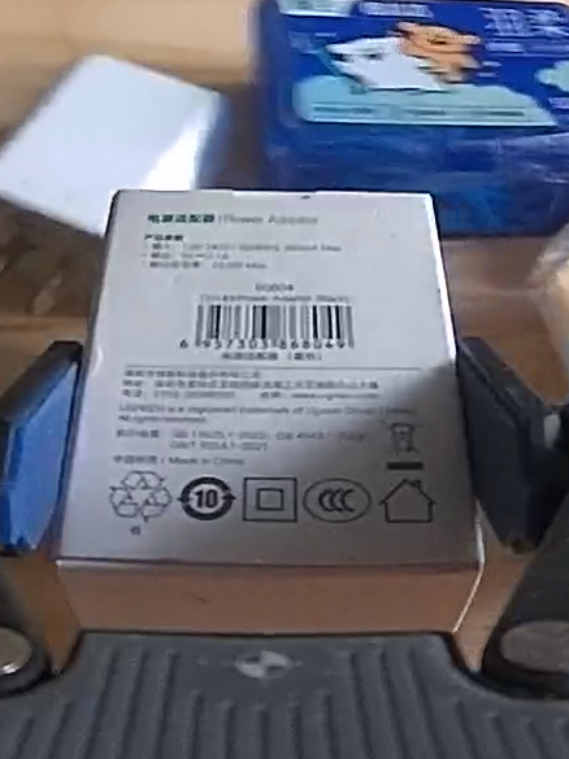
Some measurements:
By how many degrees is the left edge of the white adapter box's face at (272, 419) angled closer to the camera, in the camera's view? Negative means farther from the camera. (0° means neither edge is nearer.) 0
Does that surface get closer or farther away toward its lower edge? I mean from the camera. Closer
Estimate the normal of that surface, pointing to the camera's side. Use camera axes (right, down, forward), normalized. (0.00, -0.60, -0.80)
